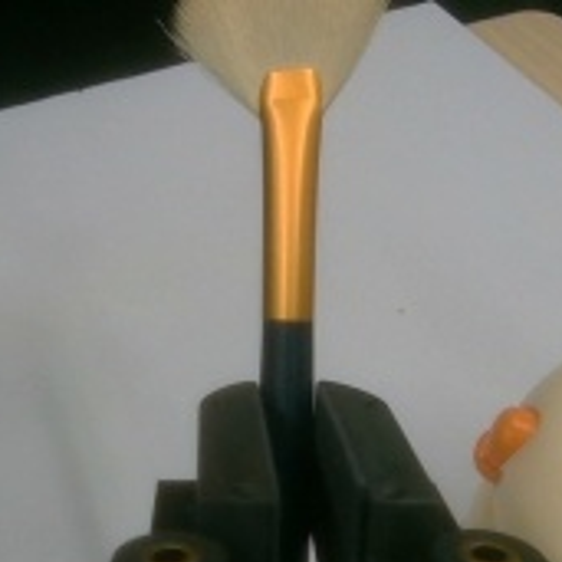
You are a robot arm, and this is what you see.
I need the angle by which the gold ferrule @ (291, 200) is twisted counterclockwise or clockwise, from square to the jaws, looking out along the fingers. 1° counterclockwise.
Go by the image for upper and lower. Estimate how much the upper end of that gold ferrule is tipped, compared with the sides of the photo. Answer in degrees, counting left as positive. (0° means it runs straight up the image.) 0
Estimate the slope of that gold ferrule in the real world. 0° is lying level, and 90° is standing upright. 42°.
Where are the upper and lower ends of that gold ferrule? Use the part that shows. (290, 70) and (292, 320)
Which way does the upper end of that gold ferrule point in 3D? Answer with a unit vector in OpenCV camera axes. (-0.01, -1.00, 0.05)
